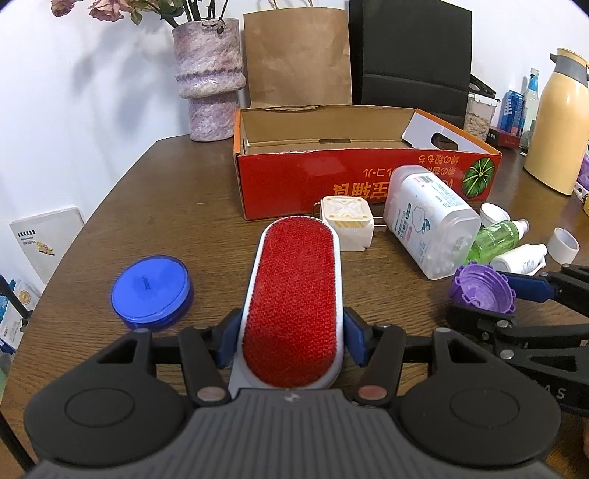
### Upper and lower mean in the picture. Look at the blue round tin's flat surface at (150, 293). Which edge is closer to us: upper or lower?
lower

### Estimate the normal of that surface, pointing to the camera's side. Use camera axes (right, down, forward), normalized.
x=0.02, y=-0.77, z=-0.64

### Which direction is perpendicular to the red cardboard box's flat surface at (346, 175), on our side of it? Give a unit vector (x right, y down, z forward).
x=0.19, y=0.66, z=-0.73

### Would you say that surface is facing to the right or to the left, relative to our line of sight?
right

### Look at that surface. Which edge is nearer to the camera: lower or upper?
upper

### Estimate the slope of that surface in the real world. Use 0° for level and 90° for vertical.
87 degrees

